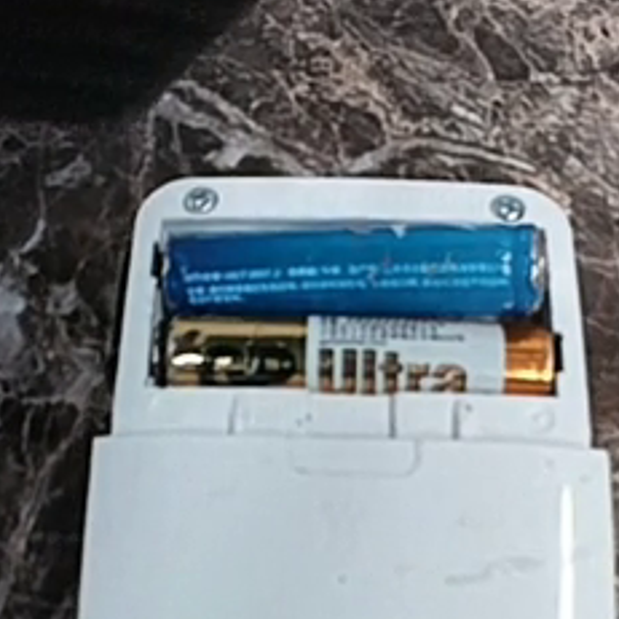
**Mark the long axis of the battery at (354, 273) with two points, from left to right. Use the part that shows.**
(164, 287) and (544, 267)

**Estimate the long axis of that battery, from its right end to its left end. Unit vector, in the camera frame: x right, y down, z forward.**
(-0.99, 0.06, 0.13)

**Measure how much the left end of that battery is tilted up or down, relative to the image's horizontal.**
3° down

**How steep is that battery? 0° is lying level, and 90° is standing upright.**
7°

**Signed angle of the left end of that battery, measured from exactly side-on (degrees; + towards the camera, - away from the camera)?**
-5

